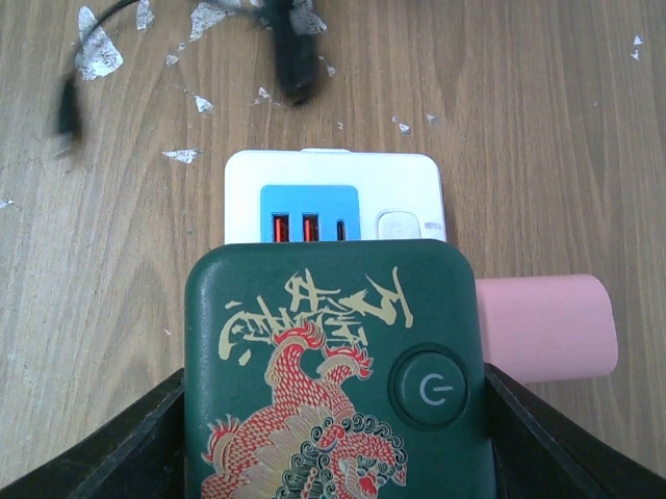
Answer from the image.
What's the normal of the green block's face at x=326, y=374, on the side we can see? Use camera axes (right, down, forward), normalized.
[0.10, -0.18, -0.98]
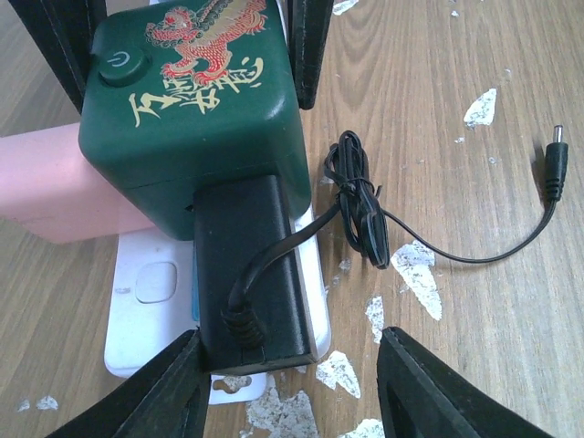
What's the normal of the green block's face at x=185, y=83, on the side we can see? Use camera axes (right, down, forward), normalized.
[-0.11, -0.41, -0.91]
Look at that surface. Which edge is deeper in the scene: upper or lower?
the upper edge
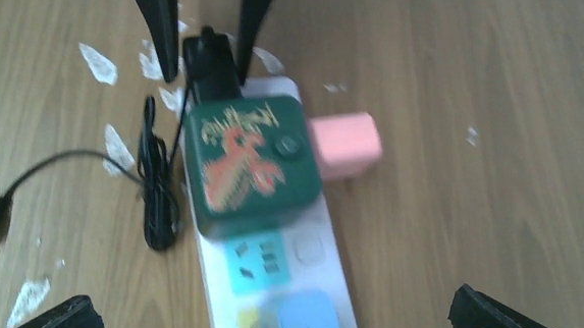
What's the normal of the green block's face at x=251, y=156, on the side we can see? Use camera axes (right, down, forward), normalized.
[0.23, -0.34, -0.91]
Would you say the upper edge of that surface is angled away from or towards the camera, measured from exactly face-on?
away from the camera
